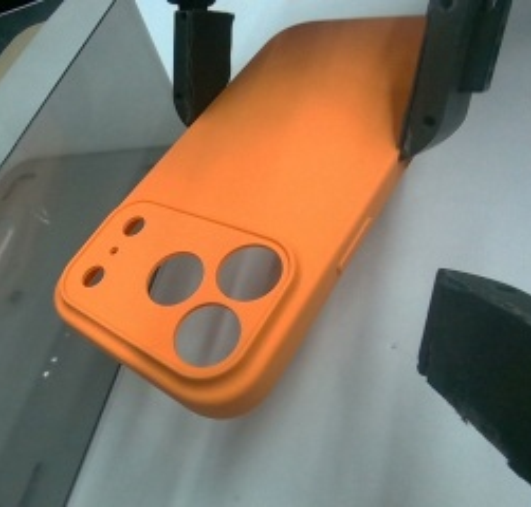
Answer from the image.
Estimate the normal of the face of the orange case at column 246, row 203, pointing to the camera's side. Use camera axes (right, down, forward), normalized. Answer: [-0.22, -0.57, -0.79]
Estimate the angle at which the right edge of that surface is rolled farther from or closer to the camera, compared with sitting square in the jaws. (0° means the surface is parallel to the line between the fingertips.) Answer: 23° closer
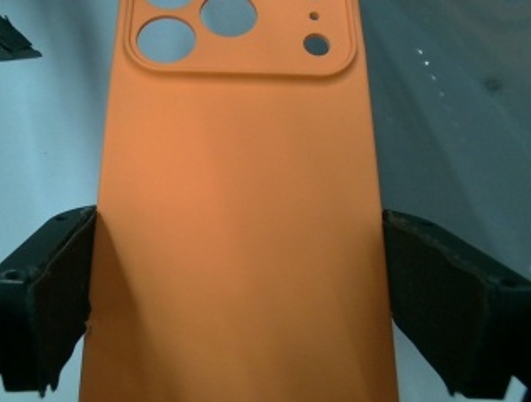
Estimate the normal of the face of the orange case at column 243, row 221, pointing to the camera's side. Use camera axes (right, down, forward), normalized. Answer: [0.17, -0.24, -0.96]
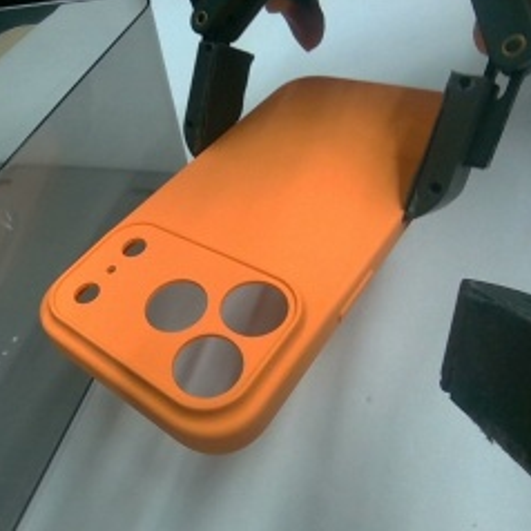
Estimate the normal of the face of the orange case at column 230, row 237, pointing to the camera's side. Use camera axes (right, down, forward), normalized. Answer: [-0.08, -0.65, -0.76]
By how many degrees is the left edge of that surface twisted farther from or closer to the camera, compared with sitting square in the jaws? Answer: 13° farther
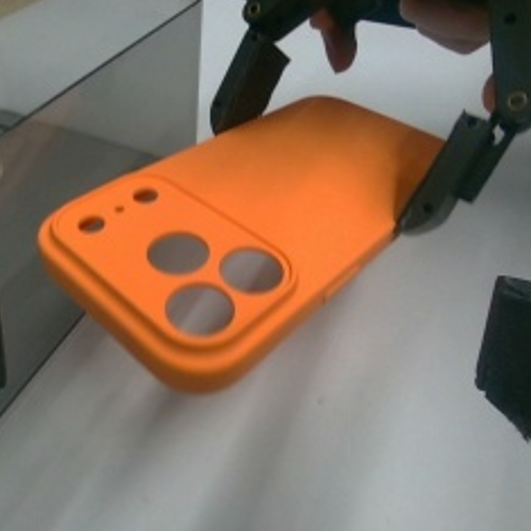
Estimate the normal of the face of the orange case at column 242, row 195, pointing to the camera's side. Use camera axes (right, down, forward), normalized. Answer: [0.19, -0.71, -0.68]
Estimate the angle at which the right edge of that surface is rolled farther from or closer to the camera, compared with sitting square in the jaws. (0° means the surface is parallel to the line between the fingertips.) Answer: 5° farther
